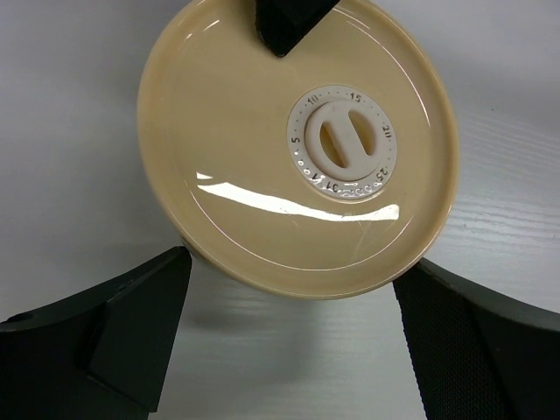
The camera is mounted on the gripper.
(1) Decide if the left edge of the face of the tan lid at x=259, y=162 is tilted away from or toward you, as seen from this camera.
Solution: Toward.
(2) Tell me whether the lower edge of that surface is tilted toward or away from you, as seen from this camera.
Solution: Toward.
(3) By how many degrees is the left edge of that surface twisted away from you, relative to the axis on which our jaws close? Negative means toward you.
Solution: -15
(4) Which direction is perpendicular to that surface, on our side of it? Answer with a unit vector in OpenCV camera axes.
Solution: [0.22, -0.18, -0.96]
